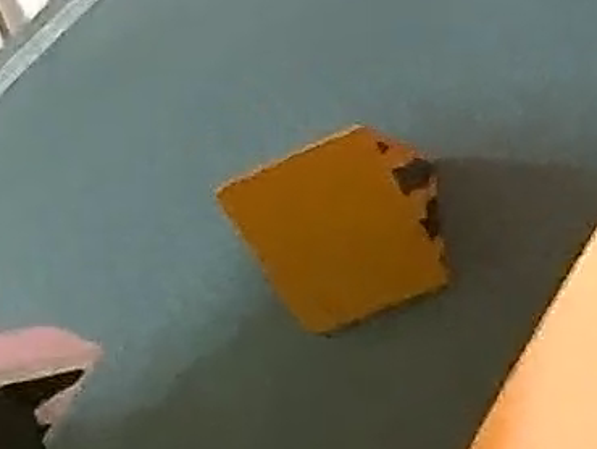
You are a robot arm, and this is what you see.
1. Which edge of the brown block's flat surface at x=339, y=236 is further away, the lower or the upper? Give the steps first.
Normal (right, down, forward): x=-0.03, y=0.65, z=-0.76
Result: lower
